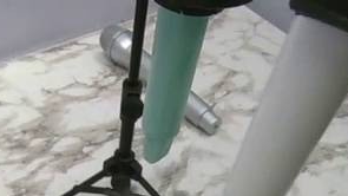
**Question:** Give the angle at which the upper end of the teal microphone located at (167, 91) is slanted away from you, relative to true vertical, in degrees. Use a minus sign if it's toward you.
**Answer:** -3

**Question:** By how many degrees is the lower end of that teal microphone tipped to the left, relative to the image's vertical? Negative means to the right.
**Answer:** 11

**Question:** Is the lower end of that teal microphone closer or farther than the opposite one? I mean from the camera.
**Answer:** Farther

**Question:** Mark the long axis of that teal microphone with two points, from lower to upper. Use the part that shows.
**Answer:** (154, 163) and (183, 10)

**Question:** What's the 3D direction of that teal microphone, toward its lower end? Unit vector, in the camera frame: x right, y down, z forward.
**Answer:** [-0.17, 0.78, 0.61]

